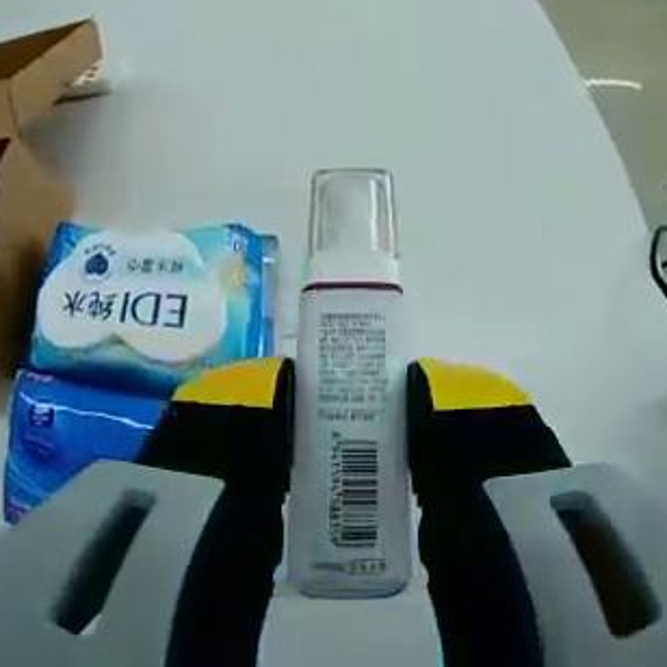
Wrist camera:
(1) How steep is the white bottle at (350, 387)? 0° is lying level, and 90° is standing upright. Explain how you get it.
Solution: Ends: upper (348, 169); lower (348, 597)
Axis, lower to upper (right, down, forward): (0.01, -0.98, 0.22)
Up: (-0.08, -0.27, -0.96)
Result: 3°
